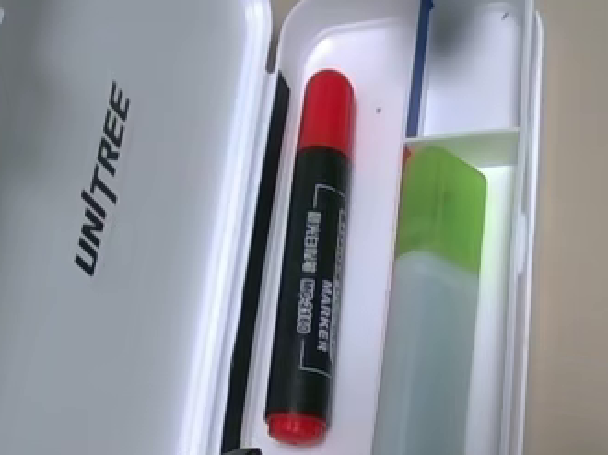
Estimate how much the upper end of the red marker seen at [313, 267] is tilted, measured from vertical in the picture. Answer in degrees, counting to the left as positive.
-7
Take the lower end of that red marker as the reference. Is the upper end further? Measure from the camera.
Yep
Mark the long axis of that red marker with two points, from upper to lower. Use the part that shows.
[337, 71] and [291, 444]
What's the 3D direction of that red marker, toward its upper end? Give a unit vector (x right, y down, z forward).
(0.13, -0.86, 0.49)
